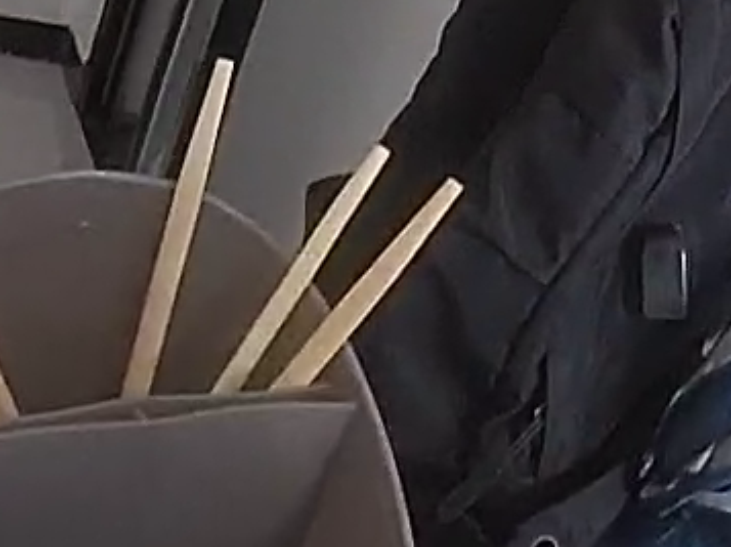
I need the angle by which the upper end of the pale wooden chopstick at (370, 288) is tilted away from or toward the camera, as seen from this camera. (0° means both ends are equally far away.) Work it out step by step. Ends: upper (458, 182); lower (281, 396)
Axis, lower to upper (right, down, forward): (0.63, -0.77, -0.10)
Result: Toward by 6 degrees.
